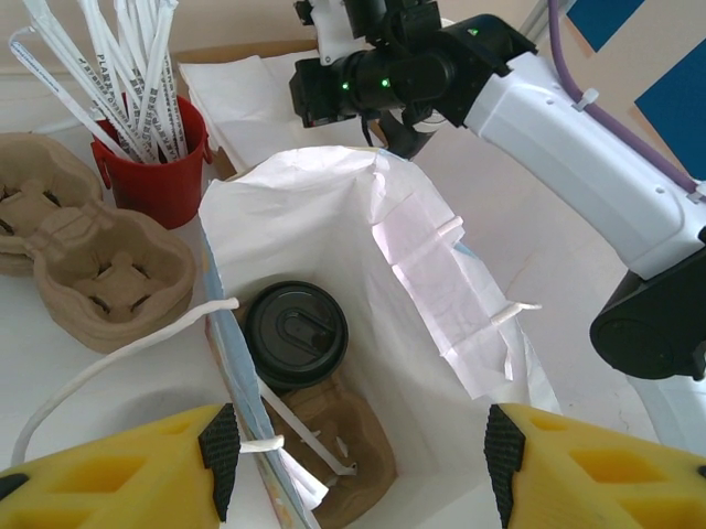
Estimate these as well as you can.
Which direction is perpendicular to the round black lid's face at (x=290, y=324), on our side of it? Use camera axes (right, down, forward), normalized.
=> [0.30, -0.43, -0.85]
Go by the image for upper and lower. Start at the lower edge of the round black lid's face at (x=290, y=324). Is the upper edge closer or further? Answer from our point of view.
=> further
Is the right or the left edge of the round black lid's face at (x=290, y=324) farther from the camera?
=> the right edge
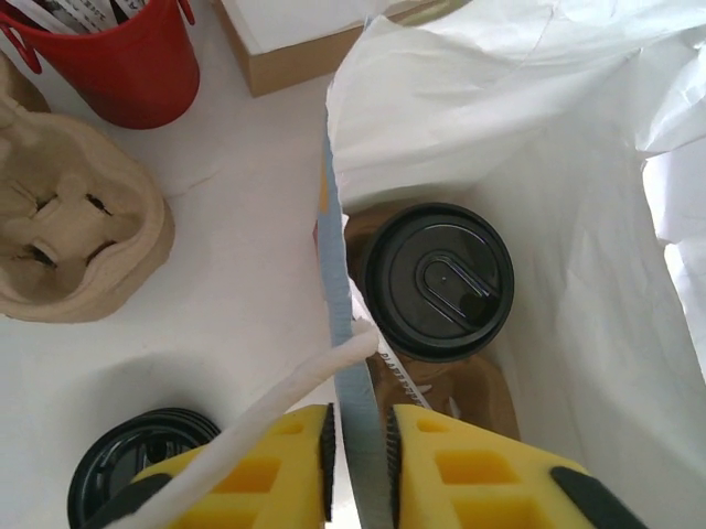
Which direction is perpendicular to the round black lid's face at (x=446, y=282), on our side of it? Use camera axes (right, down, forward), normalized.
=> [0.13, -0.09, -0.99]
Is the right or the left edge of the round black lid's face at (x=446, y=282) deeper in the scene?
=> the right edge
